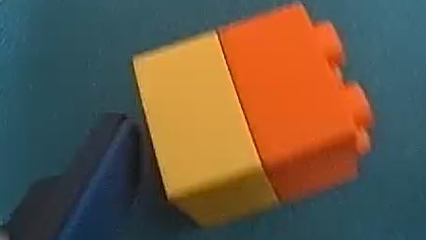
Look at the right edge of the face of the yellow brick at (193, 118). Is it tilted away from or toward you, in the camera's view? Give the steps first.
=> Normal (right, down, forward): [-0.20, -0.34, -0.92]
Result: toward me
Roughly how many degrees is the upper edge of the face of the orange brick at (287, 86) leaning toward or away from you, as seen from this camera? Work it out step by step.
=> Normal (right, down, forward): [-0.18, -0.34, -0.92]
Result: 23 degrees away from me
